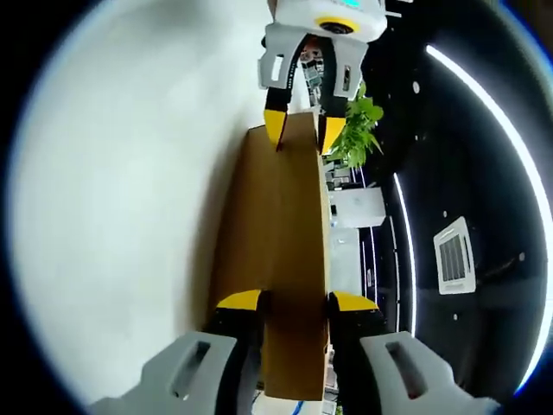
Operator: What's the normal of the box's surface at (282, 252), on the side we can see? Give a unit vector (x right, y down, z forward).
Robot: x=-0.38, y=-0.49, z=-0.78
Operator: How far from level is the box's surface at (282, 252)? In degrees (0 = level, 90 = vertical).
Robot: 87°.
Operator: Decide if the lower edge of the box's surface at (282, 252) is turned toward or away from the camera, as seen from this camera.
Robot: Toward the camera.
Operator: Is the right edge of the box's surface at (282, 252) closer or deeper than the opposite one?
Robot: Closer.
